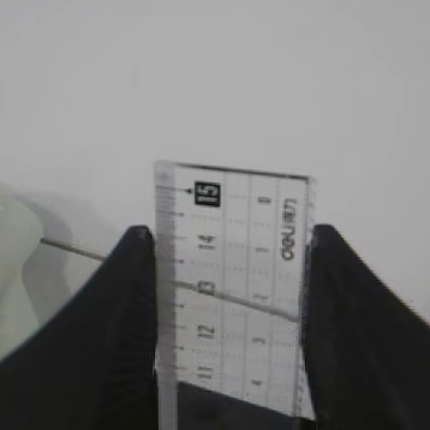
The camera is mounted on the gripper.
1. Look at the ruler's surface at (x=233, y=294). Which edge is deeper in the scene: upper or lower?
The lower edge
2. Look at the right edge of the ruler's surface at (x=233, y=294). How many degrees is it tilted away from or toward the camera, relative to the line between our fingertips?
Toward the camera by 11°
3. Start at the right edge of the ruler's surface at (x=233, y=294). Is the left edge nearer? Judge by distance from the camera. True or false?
False
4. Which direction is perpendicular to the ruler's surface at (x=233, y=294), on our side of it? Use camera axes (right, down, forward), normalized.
(-0.19, 0.51, -0.84)
